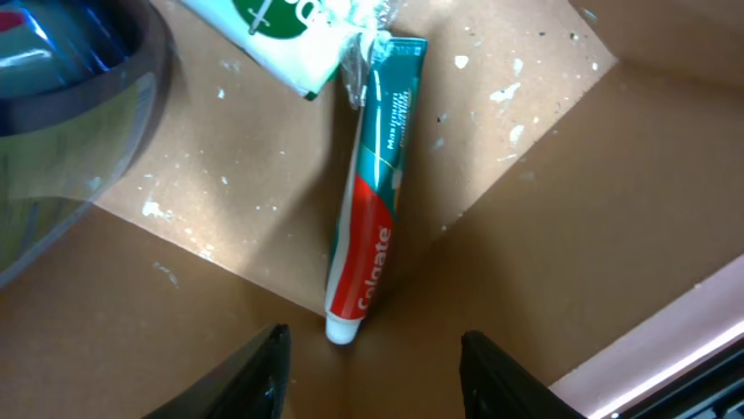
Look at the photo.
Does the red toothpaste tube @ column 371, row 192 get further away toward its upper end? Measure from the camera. No.
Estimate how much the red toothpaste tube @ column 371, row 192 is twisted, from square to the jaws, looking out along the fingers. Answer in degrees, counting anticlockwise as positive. -11
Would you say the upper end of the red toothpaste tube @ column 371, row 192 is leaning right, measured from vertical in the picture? Yes.
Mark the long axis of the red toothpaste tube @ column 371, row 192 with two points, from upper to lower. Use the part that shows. column 405, row 35 and column 339, row 344
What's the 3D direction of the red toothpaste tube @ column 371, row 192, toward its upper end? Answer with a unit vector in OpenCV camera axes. x=0.19, y=-0.88, z=-0.44
